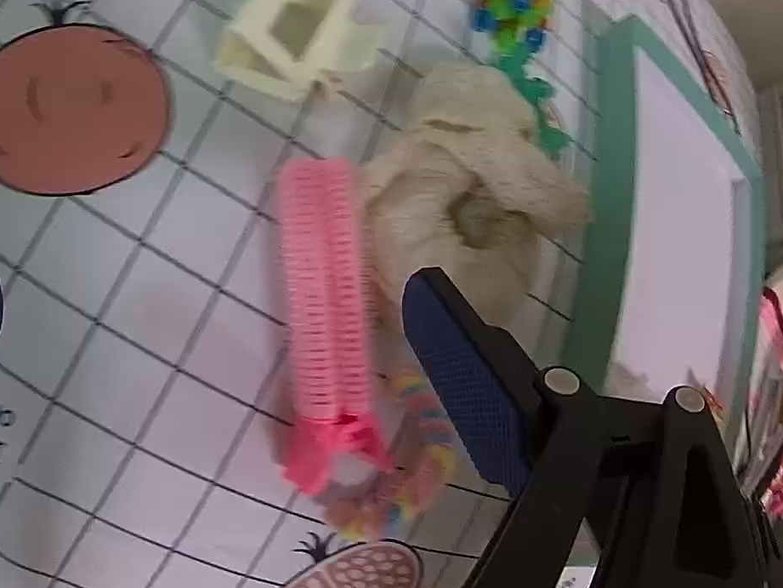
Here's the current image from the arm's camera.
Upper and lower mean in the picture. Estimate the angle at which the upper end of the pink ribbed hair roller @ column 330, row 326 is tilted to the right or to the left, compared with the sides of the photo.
4 deg left.
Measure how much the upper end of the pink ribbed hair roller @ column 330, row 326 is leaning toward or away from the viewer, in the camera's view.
6 deg toward.
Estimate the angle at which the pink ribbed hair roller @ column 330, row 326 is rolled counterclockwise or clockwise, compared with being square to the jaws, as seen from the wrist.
4 deg CCW.
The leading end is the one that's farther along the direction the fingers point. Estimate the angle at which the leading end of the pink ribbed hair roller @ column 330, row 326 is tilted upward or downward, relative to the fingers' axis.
57 deg up.
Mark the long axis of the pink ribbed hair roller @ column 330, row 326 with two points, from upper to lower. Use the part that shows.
column 313, row 155 and column 337, row 495
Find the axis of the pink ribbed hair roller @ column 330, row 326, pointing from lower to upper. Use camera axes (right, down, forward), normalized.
(-0.11, -0.99, -0.05)
